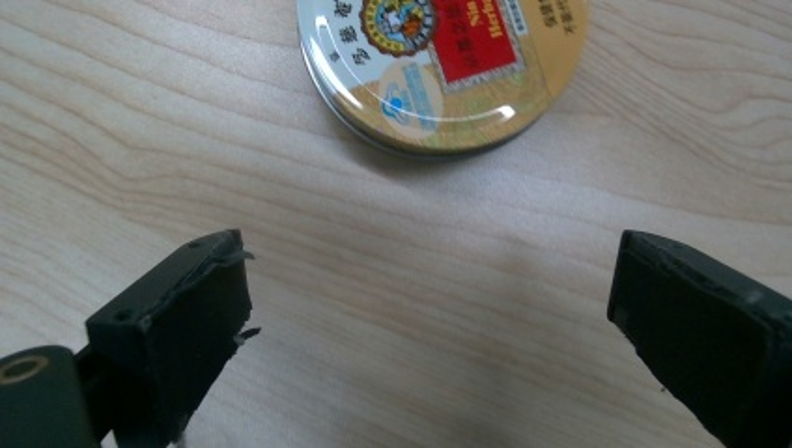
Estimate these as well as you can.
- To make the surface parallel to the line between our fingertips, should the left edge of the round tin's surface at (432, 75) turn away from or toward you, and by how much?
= turn it away from me by 3°
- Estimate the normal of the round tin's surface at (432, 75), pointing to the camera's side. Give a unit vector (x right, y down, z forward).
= [0.07, 0.00, -1.00]
